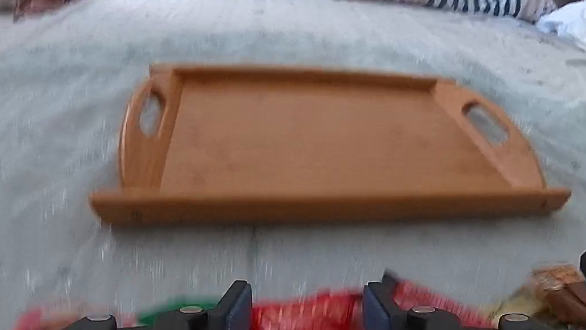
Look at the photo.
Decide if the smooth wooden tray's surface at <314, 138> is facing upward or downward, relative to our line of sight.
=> Up
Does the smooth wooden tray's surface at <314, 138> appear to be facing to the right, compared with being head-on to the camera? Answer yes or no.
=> Yes
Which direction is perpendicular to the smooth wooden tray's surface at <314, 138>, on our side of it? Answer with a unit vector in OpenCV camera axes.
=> x=0.08, y=-0.83, z=-0.55
